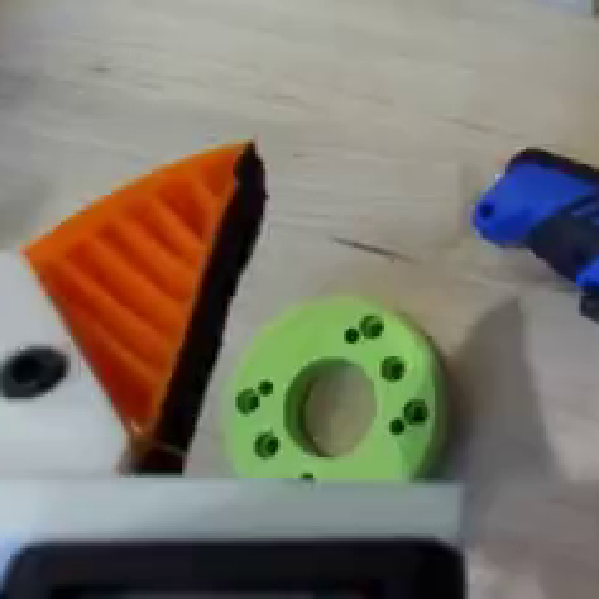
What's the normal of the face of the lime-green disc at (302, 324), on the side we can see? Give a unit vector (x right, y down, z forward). [-0.34, -0.21, -0.92]
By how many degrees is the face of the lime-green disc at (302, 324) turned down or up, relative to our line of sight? Up by 11°.
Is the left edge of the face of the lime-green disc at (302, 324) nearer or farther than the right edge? Farther.
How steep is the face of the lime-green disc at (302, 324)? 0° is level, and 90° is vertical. 1°.
